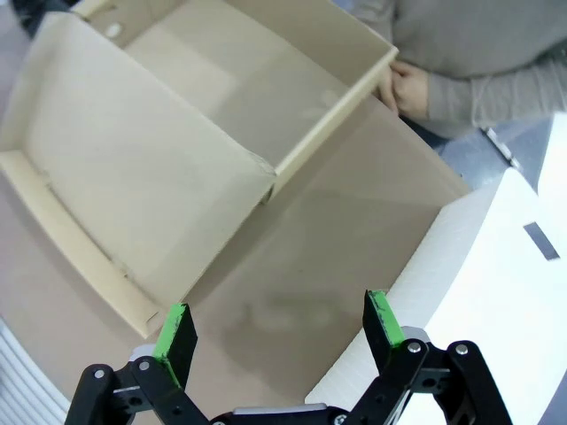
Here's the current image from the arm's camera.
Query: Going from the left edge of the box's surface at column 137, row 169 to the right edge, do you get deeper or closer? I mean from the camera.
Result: Closer
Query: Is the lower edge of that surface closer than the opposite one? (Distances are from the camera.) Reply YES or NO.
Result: NO
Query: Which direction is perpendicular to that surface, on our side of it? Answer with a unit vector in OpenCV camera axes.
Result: (-0.25, 0.28, -0.93)
